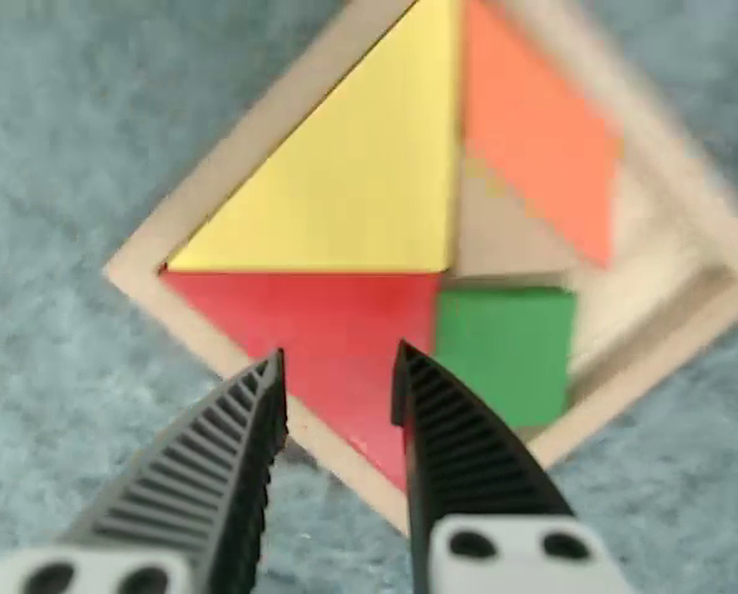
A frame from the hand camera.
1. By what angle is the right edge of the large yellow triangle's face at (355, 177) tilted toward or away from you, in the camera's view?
1 deg away from me
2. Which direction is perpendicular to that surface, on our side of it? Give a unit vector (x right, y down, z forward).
(0.03, 0.29, -0.96)
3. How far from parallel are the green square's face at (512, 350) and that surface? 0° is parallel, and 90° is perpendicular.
2 deg
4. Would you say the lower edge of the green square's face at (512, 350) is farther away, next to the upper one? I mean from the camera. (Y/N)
Y
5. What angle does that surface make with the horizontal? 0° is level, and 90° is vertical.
3 deg
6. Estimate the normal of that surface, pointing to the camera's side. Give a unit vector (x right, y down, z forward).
(0.02, 0.32, -0.95)
